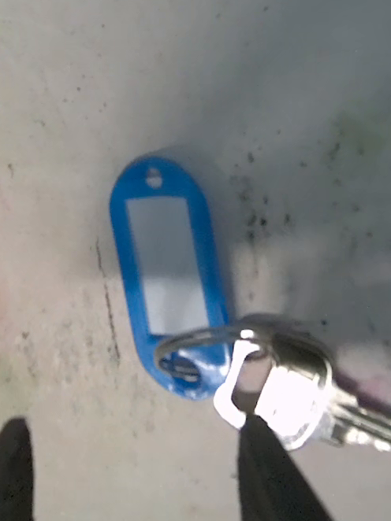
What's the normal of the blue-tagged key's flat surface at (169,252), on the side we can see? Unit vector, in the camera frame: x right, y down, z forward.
x=-0.20, y=0.45, z=-0.87

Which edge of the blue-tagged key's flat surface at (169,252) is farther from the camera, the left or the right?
the left edge

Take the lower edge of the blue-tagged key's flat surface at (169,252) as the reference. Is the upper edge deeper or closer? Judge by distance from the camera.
closer

